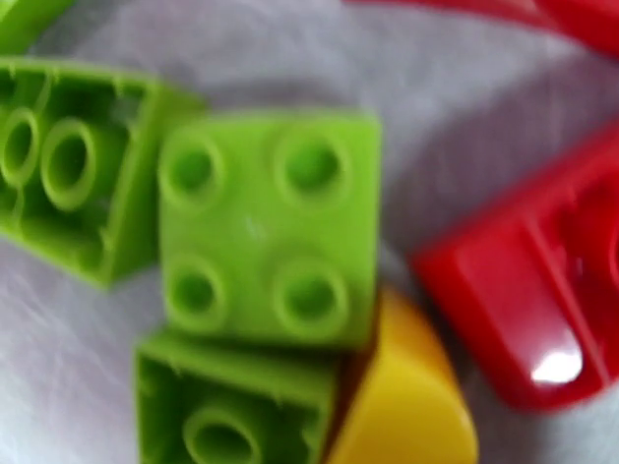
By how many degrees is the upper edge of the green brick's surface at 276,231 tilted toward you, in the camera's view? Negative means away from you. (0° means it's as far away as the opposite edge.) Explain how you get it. Normal (right, down, forward): (-0.12, 0.11, -0.99)
Result: 6
